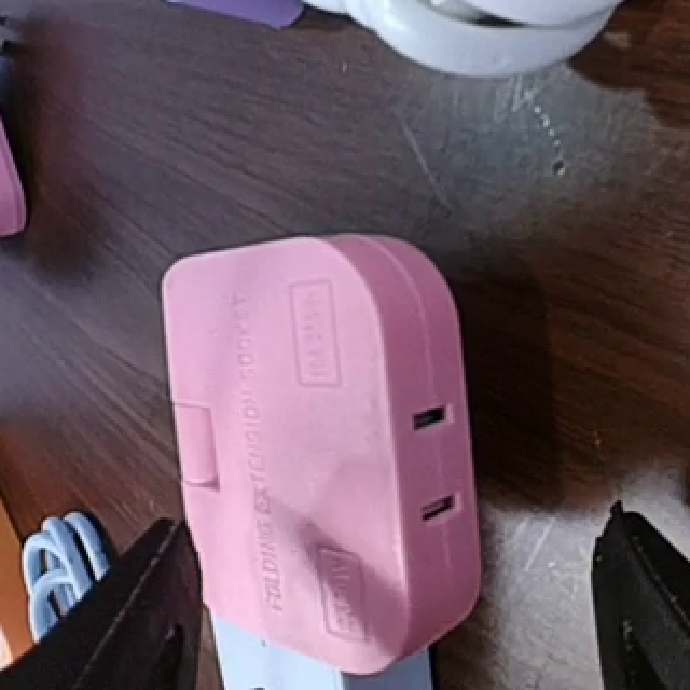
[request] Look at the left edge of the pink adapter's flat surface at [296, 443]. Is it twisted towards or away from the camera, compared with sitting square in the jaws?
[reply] away from the camera
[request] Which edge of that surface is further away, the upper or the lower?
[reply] the lower edge
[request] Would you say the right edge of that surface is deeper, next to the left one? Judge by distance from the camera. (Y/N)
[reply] N
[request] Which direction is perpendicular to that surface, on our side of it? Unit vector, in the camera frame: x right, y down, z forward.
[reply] (-0.71, 0.12, -0.69)
